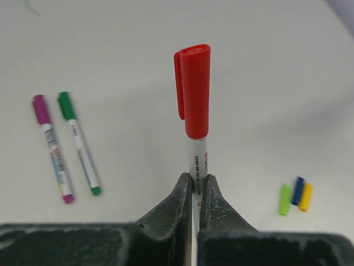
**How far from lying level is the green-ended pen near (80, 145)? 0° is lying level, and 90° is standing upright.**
0°

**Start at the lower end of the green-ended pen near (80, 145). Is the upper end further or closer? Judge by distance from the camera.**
Further

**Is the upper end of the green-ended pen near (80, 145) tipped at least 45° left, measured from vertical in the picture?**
No

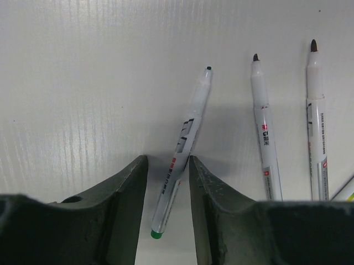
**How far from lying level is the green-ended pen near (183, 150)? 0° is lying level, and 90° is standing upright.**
1°

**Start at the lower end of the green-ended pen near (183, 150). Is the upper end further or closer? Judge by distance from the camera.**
Closer

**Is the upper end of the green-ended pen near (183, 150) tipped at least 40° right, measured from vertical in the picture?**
No

